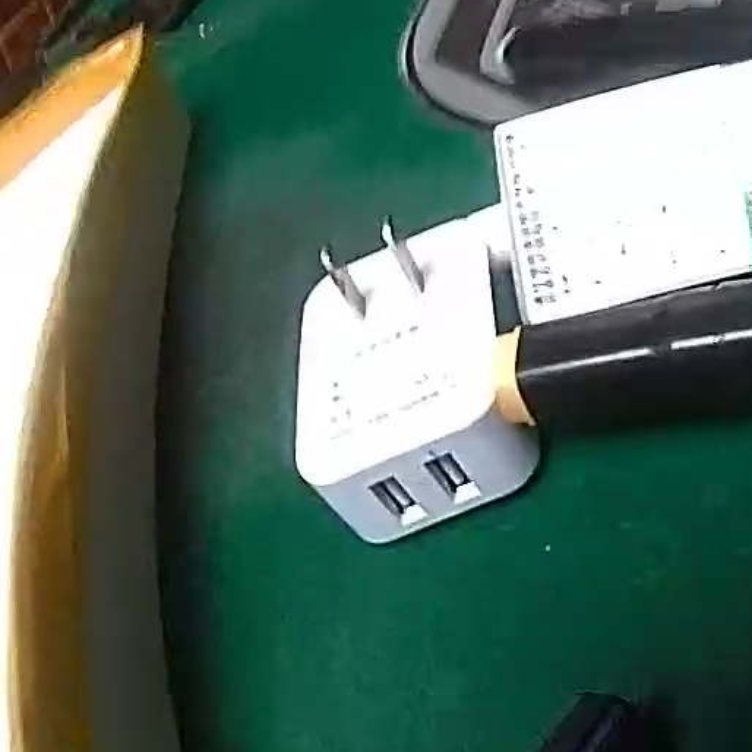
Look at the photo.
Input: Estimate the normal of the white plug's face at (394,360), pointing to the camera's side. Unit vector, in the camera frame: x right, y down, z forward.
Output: (-0.47, -0.57, -0.67)
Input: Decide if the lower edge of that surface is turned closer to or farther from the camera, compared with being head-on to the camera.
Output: closer
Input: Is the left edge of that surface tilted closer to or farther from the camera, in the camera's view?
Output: farther
